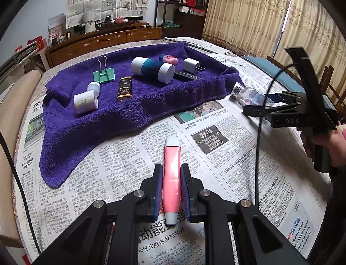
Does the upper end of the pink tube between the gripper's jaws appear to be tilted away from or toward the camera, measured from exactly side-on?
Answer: Away.
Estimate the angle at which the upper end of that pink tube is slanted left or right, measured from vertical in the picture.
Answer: Right by 1 deg.
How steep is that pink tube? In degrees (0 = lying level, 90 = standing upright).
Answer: 5 deg.
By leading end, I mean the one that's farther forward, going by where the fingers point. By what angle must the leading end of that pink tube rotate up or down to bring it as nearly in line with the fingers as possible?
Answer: Turn it down by 42 deg.
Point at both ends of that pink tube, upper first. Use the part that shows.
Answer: (172, 136) and (170, 225)
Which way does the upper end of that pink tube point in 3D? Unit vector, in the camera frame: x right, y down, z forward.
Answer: [0.01, -0.83, 0.55]
